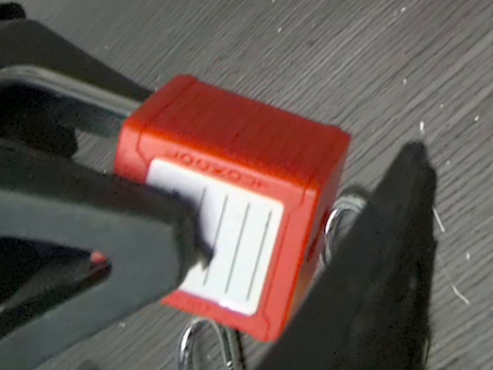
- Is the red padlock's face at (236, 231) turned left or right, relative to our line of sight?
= left
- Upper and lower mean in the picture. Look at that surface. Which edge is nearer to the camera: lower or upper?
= upper
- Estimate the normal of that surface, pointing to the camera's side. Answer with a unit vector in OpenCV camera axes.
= [-0.43, 0.55, -0.72]
